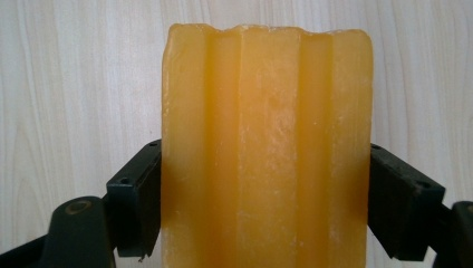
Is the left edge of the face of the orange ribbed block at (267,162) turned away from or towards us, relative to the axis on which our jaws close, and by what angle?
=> Away from us by 1°
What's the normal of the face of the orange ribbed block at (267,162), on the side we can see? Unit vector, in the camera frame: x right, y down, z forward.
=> [-0.01, 0.04, -1.00]
